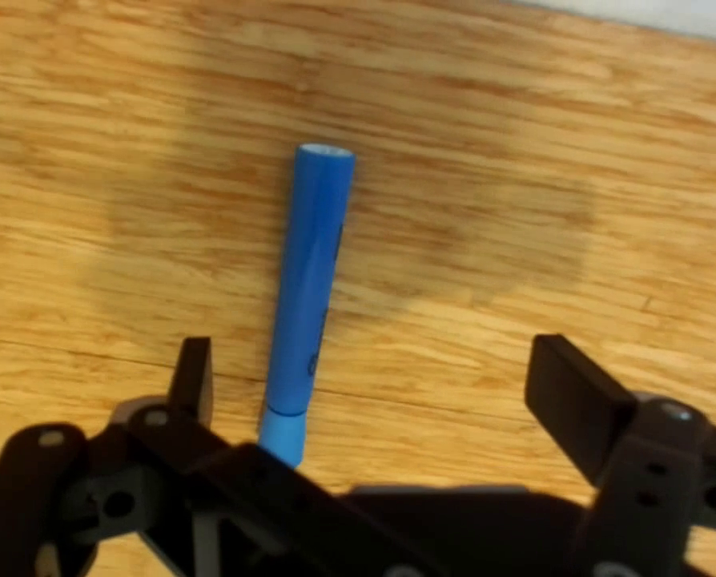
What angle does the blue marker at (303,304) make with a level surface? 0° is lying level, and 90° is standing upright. 2°.
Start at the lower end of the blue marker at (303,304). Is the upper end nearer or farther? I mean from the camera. Nearer.
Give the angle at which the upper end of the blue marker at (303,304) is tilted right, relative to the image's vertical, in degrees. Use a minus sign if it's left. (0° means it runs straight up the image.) 9
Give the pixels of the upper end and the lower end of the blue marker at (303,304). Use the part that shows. (327,145) and (279,464)
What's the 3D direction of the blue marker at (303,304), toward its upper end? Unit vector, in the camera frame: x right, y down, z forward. [0.17, -0.88, -0.44]
